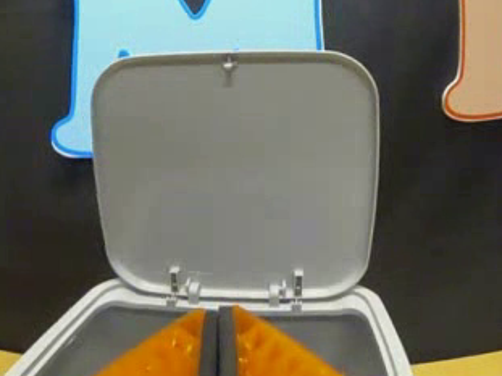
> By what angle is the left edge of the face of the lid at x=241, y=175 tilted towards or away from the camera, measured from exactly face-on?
6 deg away from the camera
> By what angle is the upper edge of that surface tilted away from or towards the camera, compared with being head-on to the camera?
20 deg towards the camera
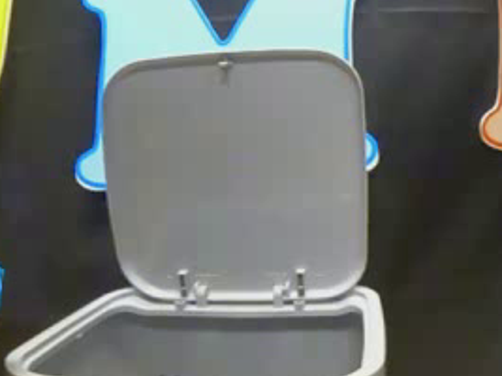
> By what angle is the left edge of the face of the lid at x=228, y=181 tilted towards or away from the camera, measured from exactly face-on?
13 deg away from the camera
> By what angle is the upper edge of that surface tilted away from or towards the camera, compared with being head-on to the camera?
11 deg towards the camera
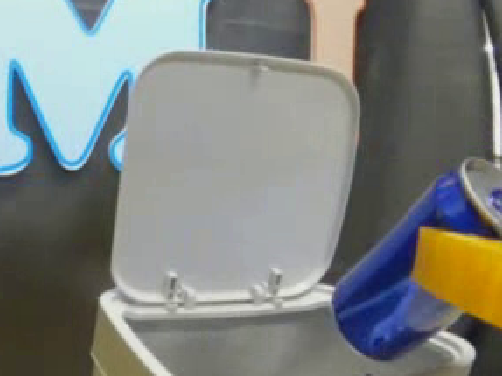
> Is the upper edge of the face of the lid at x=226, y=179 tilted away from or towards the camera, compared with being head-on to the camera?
towards the camera
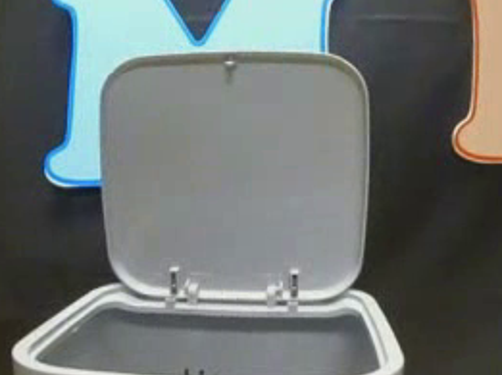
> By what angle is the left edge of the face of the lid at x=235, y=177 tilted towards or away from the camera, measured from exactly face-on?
6 deg away from the camera
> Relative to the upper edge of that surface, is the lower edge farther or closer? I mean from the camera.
farther
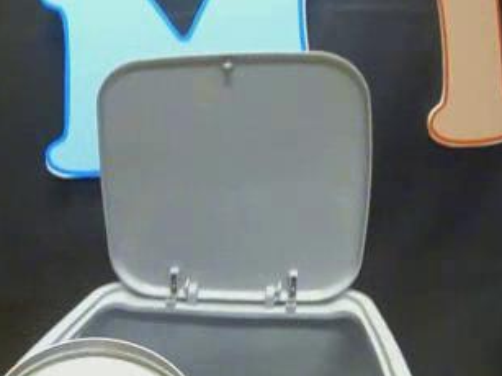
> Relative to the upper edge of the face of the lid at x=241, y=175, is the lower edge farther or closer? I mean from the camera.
farther
